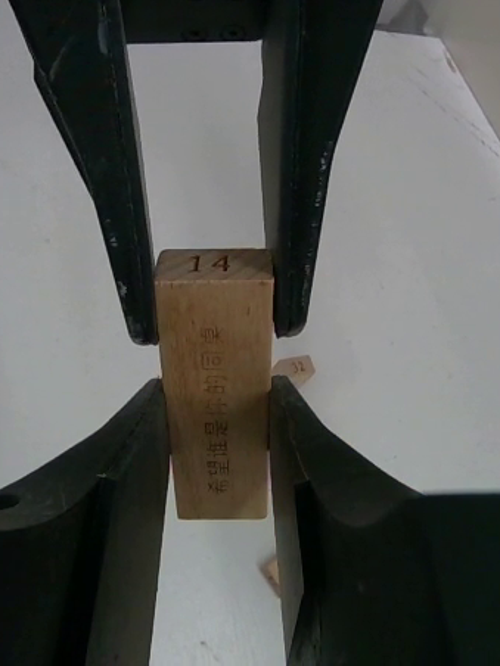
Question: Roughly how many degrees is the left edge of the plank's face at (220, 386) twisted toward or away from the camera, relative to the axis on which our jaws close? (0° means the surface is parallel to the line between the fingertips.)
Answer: 1 degree toward

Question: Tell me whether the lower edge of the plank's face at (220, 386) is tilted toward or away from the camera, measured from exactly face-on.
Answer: away

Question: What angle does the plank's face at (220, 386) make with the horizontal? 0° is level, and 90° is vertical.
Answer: 62 degrees

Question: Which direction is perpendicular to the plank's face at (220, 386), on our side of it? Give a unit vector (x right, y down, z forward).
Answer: (0.02, 0.54, -0.84)

